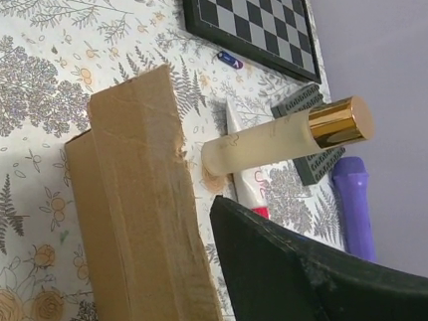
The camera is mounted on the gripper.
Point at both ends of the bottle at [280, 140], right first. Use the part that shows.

[371, 115] and [202, 161]

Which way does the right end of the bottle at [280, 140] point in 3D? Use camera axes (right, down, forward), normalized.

x=0.76, y=-0.21, z=-0.61

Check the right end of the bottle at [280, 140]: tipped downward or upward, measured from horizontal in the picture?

Up.

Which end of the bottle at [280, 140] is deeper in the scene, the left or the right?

Left.

